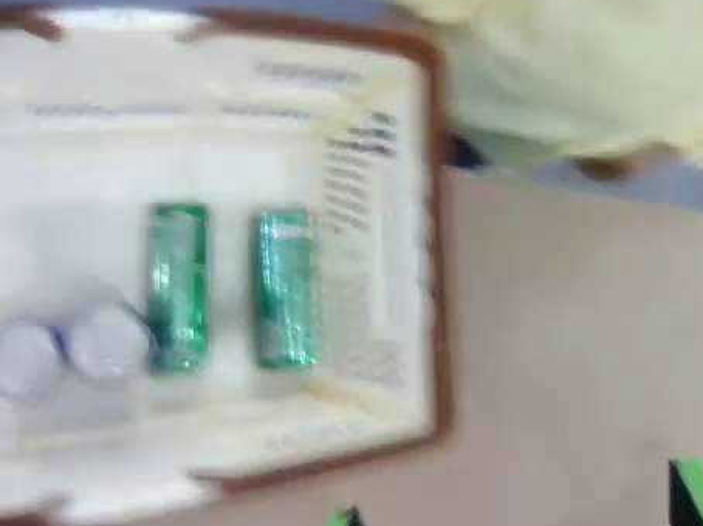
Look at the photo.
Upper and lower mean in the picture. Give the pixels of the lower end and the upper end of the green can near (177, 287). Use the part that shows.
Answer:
(181, 371) and (178, 203)
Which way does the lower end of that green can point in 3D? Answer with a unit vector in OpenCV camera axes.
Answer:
[0.04, 0.99, -0.12]
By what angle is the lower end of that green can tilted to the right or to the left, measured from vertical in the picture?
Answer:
right by 1 degree
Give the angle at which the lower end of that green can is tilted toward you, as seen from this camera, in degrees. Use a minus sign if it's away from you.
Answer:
5
